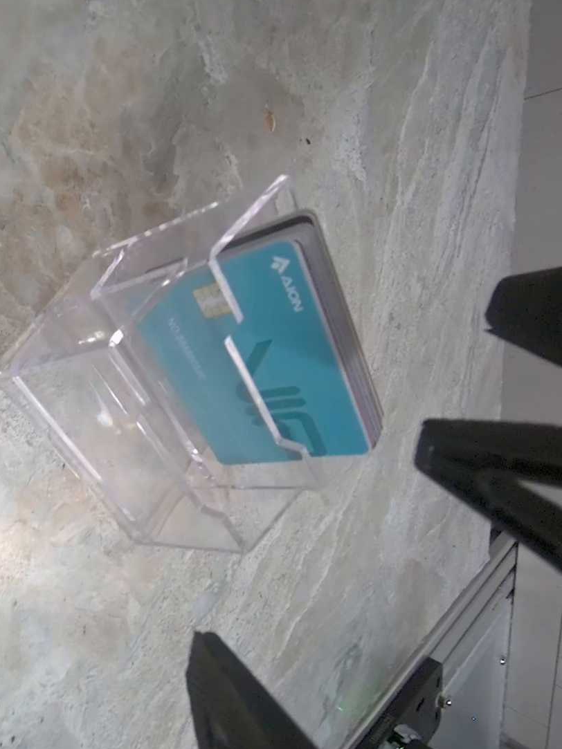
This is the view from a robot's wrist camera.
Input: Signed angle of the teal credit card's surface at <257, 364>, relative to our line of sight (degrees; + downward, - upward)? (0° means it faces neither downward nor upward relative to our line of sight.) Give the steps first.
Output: Normal (right, down, forward): x=-0.02, y=0.66, z=-0.75
Result: 40
